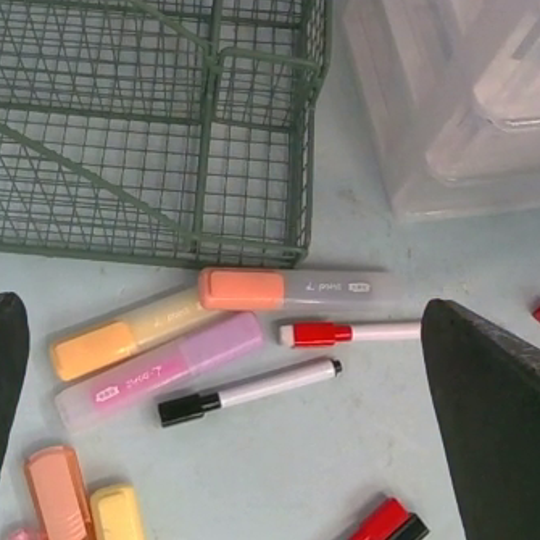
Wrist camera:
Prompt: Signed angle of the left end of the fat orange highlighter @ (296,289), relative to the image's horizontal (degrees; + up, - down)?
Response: 0

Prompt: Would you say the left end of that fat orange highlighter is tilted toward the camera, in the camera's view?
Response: Yes

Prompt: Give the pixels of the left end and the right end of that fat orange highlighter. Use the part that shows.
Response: (198,289) and (397,289)

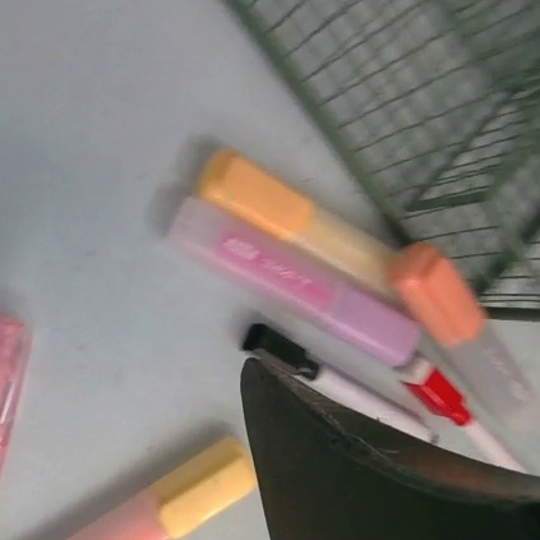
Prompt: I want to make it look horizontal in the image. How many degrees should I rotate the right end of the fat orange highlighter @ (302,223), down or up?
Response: Turn it 30 deg up

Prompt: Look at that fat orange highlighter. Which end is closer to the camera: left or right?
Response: Left

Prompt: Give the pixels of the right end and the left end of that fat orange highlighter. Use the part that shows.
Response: (408,285) and (205,167)

